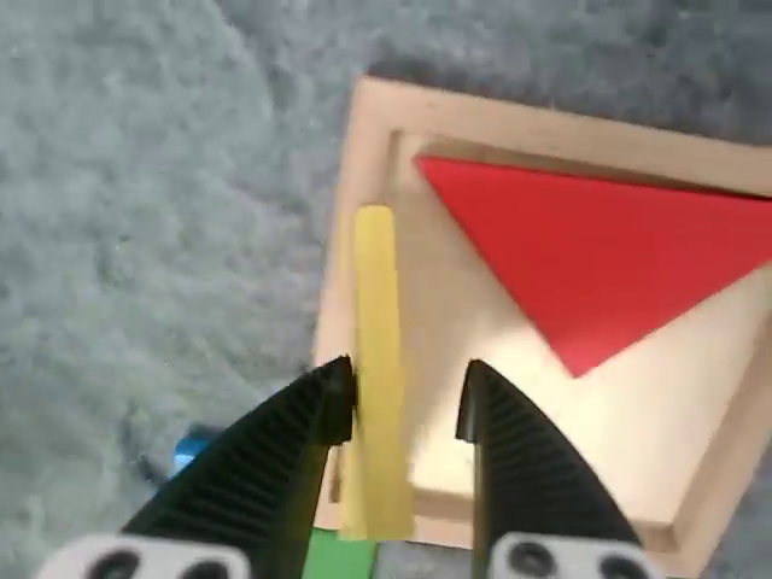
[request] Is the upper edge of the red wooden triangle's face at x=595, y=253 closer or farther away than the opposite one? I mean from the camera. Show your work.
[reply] Normal (right, down, forward): x=-0.07, y=0.37, z=-0.93
Result: closer
